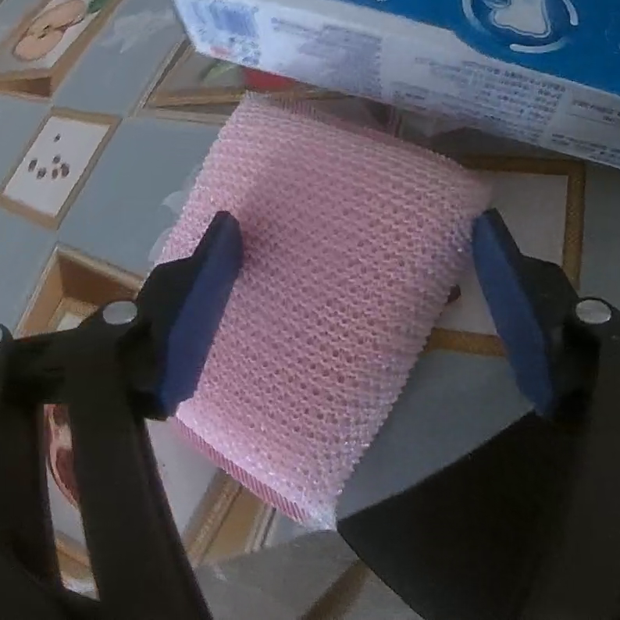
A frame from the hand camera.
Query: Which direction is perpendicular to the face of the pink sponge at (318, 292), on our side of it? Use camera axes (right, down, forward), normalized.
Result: [-0.28, -0.04, -0.96]
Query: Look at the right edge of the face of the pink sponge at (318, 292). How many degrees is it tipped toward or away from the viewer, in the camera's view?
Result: 15 degrees toward
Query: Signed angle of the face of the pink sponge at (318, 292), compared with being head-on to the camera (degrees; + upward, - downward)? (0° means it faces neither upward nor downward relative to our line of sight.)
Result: 4
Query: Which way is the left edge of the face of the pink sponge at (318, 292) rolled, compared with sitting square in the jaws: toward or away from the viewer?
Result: away
